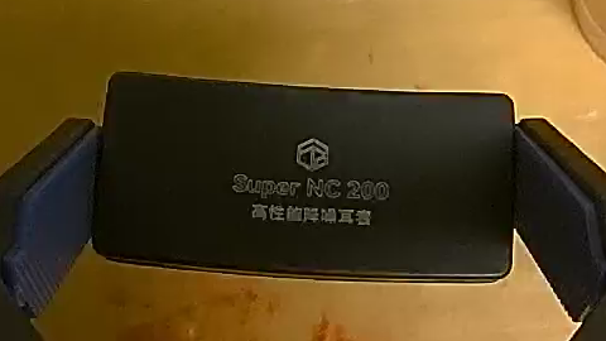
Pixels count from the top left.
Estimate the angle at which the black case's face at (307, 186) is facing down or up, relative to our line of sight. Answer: 2 degrees up
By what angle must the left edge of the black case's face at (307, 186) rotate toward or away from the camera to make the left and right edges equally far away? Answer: turn it 1 degree away from the camera
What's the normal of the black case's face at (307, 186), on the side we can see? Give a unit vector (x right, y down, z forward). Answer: x=0.02, y=-0.04, z=-1.00
